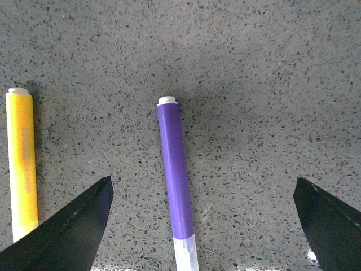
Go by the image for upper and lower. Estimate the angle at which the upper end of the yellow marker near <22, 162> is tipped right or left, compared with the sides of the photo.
Left by 3°.

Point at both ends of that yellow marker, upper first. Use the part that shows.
<18, 87> and <25, 239>

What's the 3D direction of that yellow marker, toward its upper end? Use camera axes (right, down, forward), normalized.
(-0.06, -1.00, 0.04)

